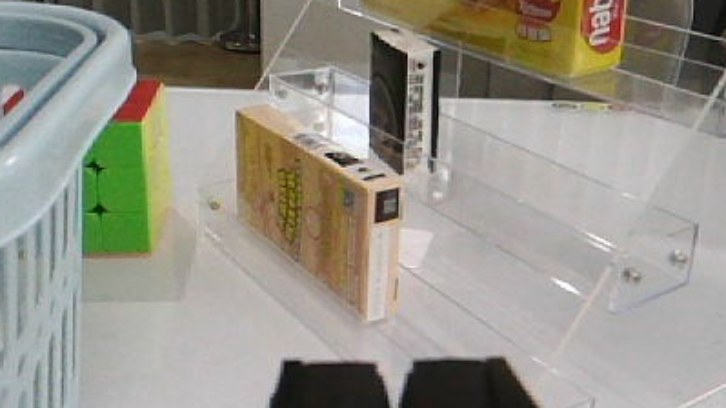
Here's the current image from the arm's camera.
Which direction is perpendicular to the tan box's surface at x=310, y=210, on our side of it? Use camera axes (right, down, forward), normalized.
(-0.82, 0.20, -0.53)
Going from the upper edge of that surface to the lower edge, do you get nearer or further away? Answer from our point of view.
further away
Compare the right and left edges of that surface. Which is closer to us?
the right edge
